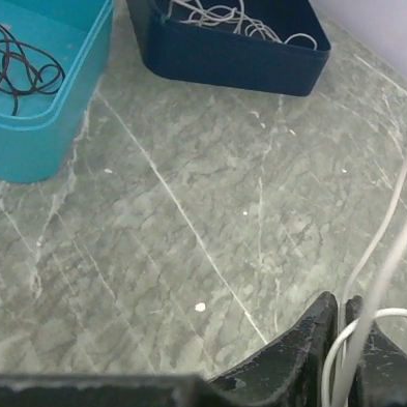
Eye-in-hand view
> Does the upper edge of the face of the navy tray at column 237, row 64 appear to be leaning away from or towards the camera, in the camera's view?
towards
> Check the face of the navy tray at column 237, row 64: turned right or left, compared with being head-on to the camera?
right
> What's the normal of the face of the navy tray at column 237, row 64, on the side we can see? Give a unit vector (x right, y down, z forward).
(0.21, 0.77, -0.59)
